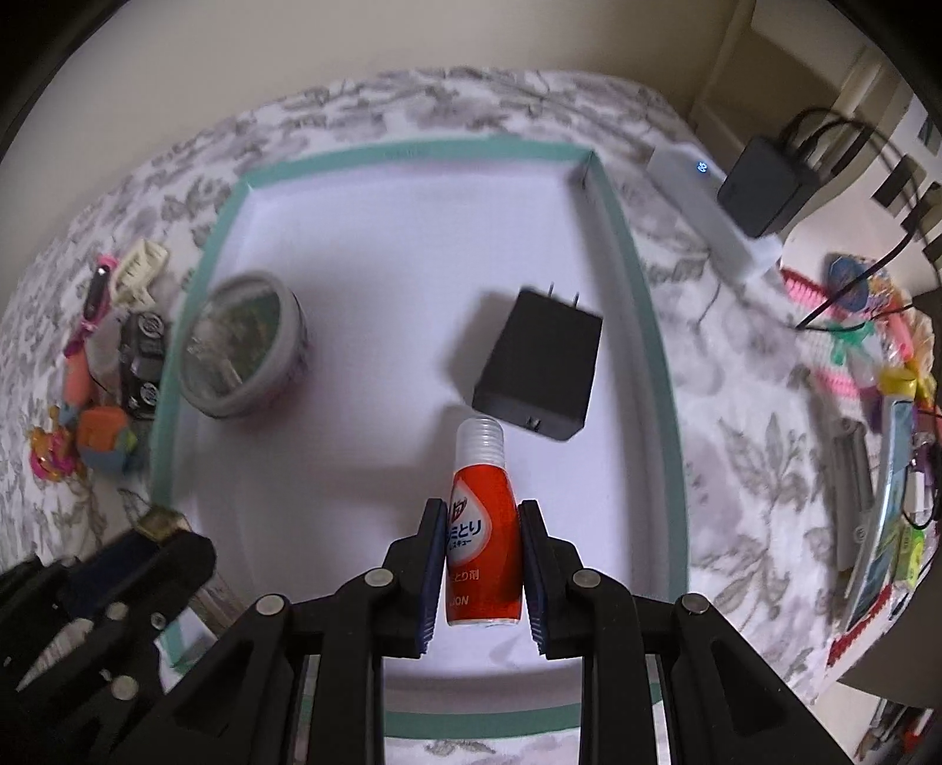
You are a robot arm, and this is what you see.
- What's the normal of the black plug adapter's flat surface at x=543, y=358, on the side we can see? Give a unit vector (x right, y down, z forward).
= x=0.02, y=-0.41, z=-0.91
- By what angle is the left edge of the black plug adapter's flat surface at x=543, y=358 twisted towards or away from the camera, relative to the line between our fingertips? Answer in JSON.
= {"direction": "towards", "degrees": 2}
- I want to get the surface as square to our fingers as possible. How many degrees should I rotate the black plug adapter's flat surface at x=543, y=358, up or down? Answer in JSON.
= {"turn": "down", "degrees": 34}
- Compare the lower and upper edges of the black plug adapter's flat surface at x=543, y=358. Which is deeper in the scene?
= the upper edge
